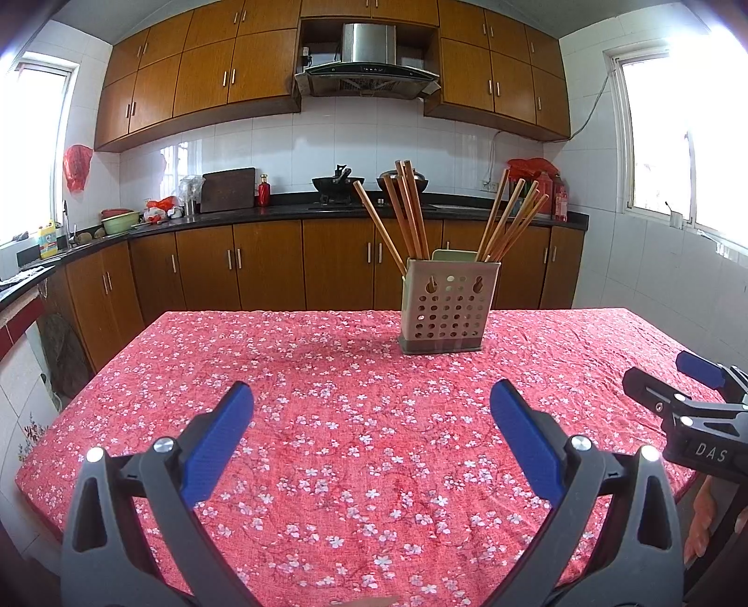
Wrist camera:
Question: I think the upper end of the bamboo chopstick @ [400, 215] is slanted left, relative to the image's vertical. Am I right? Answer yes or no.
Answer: Yes

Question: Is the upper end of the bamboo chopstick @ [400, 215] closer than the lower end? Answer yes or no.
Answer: Yes

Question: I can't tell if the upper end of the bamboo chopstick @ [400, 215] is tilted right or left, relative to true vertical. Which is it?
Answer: Left

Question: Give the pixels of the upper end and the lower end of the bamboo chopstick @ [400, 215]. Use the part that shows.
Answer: [385, 174] and [413, 257]

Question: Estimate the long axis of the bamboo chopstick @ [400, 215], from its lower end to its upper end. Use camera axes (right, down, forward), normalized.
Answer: (-0.33, -0.69, -0.65)

